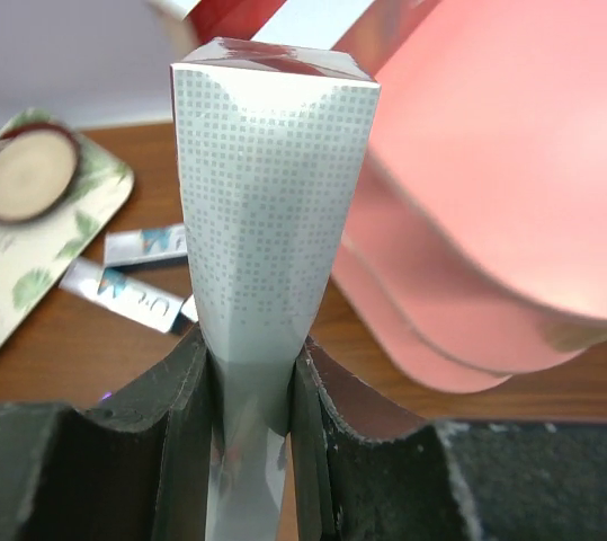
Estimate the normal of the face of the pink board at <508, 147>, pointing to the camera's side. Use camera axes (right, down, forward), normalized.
x=-0.10, y=-0.34, z=-0.93
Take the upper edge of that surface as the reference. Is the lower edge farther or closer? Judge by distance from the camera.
closer
